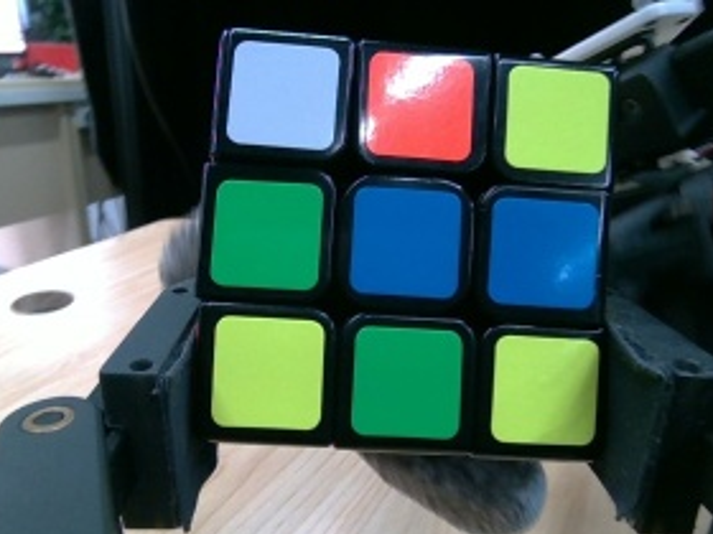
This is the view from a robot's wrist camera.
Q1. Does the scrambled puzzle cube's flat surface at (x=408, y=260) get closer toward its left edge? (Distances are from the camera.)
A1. Yes.

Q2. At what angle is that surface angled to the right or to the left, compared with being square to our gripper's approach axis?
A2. To the right by 1°.

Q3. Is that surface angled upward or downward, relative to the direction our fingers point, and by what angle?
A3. Upward by 18°.

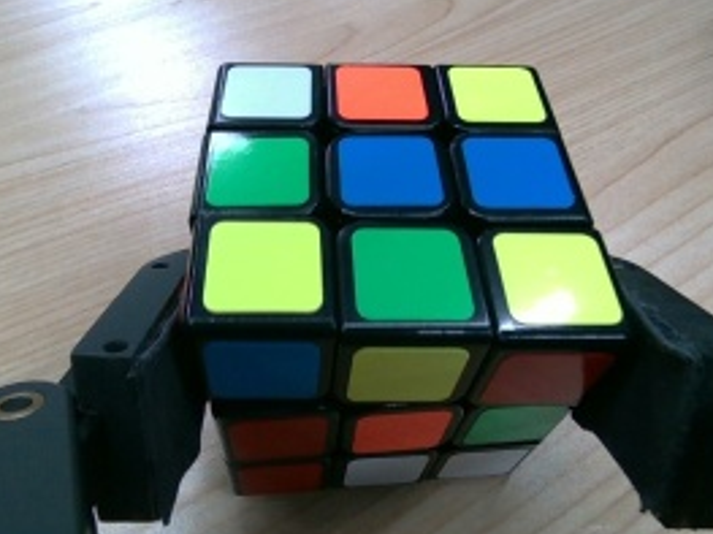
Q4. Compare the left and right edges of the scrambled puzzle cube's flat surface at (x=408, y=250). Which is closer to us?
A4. The left edge.

